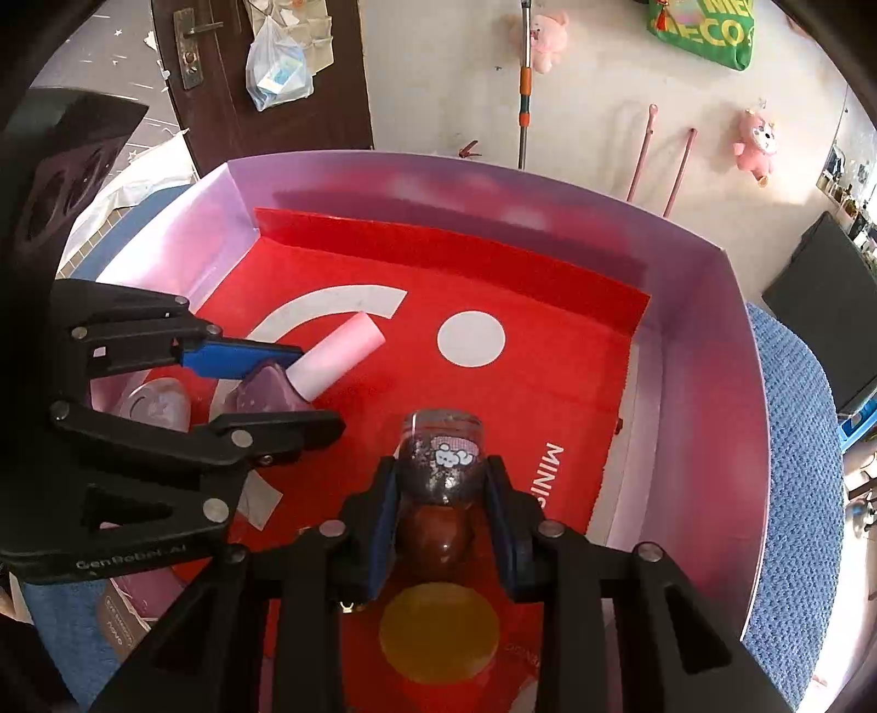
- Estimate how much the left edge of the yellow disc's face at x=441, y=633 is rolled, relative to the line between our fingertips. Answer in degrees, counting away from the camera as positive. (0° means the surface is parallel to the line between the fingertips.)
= 4
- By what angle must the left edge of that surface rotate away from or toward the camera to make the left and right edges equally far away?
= Turn it 3 degrees toward the camera
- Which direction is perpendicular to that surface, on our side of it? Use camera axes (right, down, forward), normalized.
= [-0.06, -0.56, -0.83]
